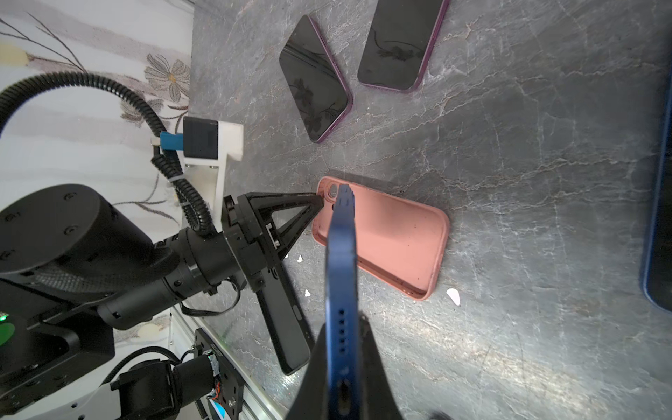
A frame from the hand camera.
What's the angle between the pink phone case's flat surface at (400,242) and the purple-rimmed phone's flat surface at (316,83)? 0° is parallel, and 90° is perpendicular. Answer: 2 degrees
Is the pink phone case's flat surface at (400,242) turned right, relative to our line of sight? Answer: Nope
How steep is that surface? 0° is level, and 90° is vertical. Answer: 1 degree
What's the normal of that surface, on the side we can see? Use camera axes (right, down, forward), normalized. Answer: (-0.67, -0.01, -0.74)
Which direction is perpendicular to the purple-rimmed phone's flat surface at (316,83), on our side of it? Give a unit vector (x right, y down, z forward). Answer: (-0.68, 0.03, -0.74)
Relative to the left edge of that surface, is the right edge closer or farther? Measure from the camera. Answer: Closer
